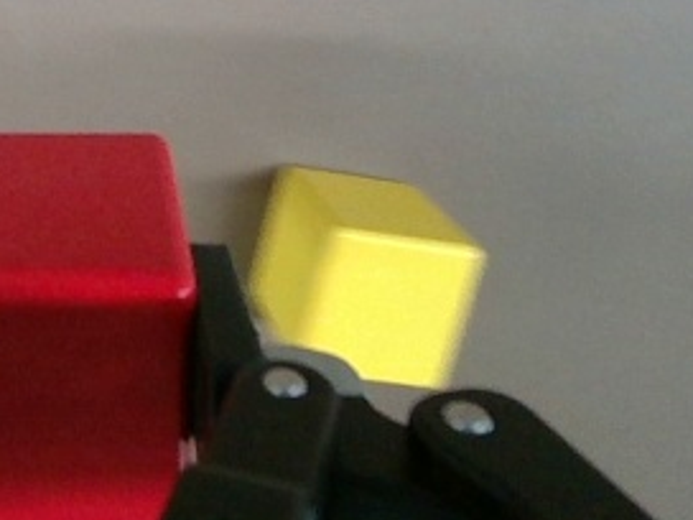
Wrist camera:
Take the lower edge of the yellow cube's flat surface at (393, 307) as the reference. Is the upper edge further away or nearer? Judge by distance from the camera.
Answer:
Nearer
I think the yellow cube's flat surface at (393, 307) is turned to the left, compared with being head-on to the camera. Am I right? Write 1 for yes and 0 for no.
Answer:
0
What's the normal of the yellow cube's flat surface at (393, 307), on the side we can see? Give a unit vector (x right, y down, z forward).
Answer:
[0.34, 0.43, -0.83]
